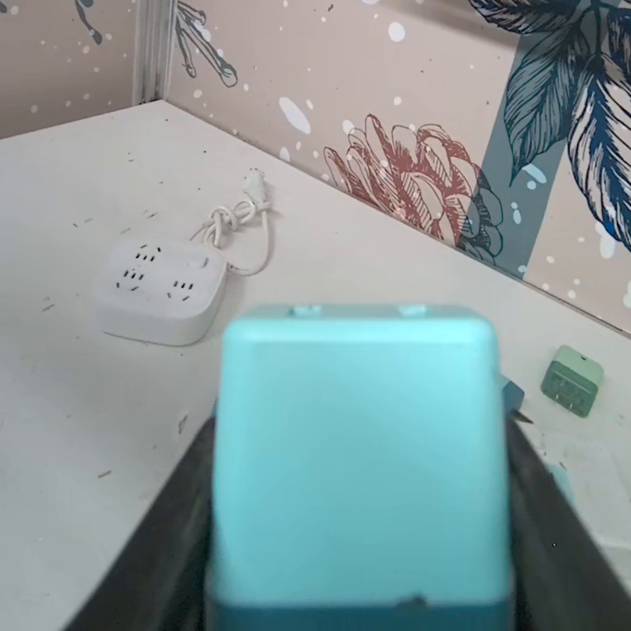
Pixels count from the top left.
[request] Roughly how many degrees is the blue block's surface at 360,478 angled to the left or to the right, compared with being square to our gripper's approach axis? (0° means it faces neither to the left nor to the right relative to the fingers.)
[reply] Right by 1 degree.
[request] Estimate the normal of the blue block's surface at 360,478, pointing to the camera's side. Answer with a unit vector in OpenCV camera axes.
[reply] (-0.05, 0.04, -1.00)
